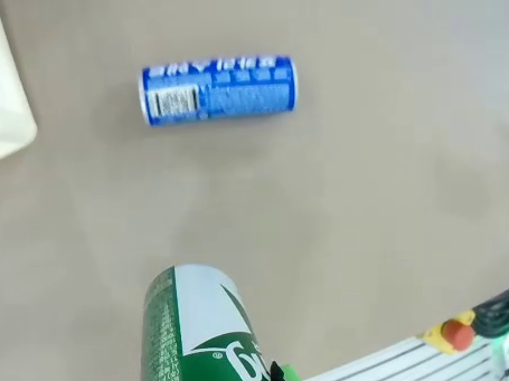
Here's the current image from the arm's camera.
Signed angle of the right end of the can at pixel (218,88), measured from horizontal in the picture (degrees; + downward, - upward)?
-4
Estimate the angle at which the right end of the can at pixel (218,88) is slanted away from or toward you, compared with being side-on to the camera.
4° away from me
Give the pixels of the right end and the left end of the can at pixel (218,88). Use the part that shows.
(296,85) and (140,97)
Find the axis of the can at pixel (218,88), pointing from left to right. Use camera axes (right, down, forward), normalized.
(0.99, -0.08, 0.13)
